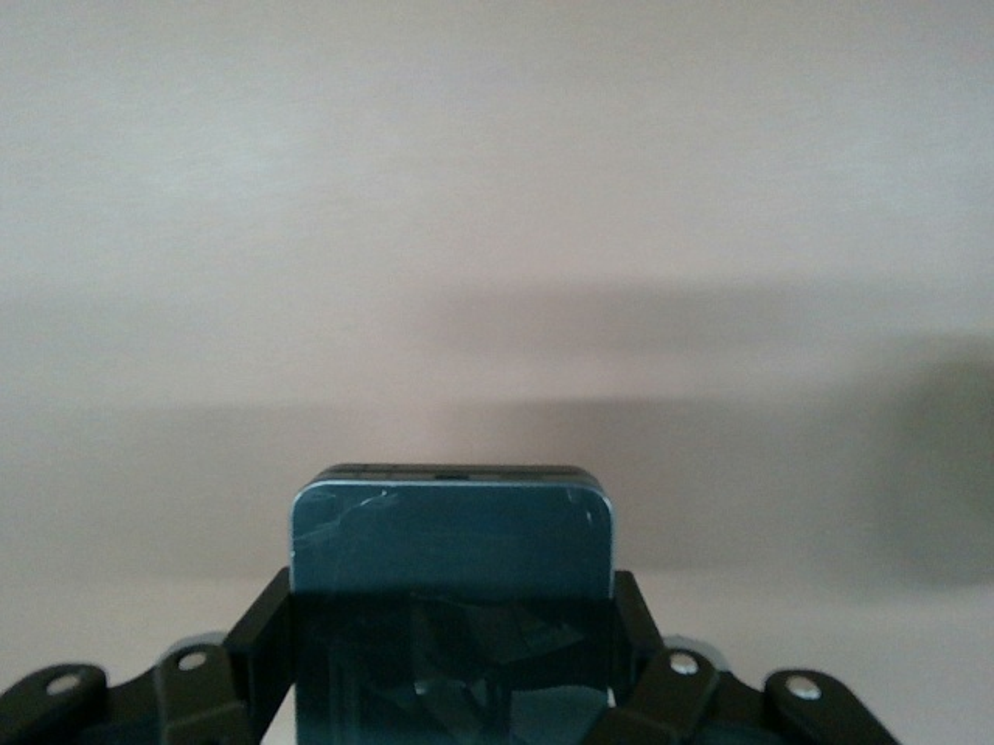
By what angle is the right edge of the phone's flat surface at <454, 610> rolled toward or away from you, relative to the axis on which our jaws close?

1° toward.

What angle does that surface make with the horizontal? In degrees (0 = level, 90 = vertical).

10°.

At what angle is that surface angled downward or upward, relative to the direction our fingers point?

4° up.

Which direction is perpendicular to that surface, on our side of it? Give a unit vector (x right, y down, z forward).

x=-0.01, y=0.04, z=-1.00

